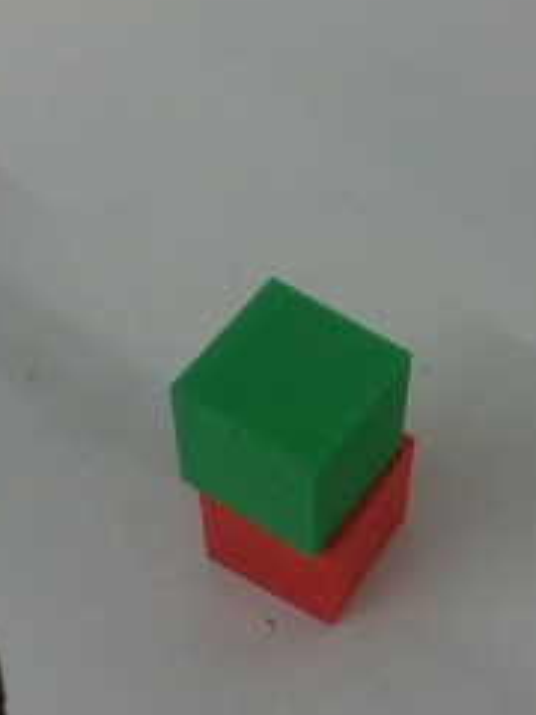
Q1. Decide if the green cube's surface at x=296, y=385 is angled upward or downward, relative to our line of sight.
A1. Up

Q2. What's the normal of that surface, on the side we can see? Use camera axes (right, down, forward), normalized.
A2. (0.00, -0.53, -0.85)

